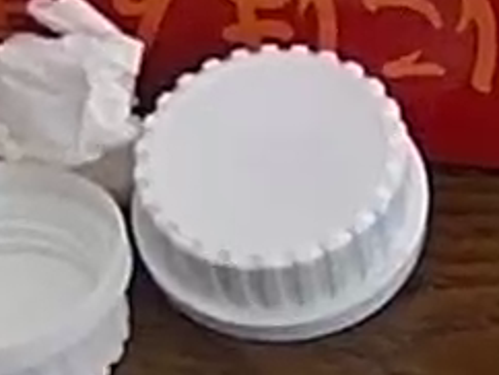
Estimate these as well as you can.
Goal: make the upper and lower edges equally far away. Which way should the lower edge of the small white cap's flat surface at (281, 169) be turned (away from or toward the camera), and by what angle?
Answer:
turn it 33° away from the camera
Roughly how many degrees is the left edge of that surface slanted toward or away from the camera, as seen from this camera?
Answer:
6° away
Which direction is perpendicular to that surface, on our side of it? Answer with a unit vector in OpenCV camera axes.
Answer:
[-0.11, -0.53, -0.84]
